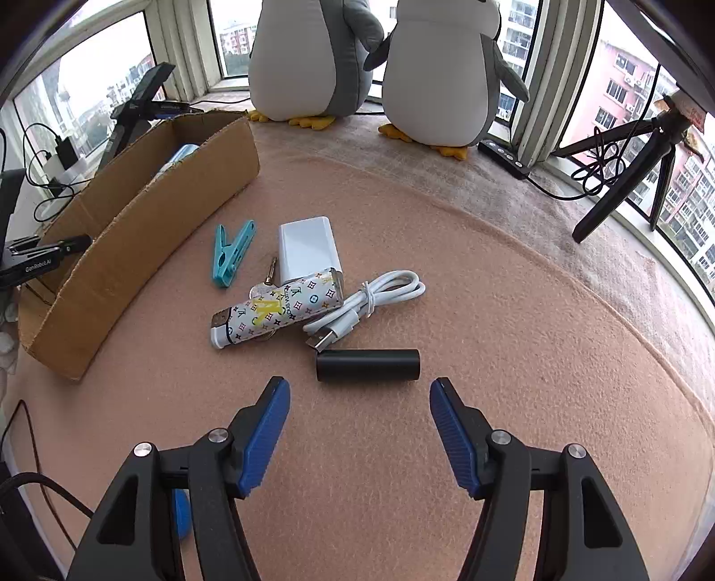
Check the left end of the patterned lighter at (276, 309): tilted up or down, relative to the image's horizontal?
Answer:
Down
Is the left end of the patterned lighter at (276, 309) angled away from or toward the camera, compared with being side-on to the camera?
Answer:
Away from the camera
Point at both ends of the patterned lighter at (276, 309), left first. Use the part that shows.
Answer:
(208, 336) and (345, 283)
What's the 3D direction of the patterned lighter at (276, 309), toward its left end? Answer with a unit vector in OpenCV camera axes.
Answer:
[-0.94, 0.33, 0.11]
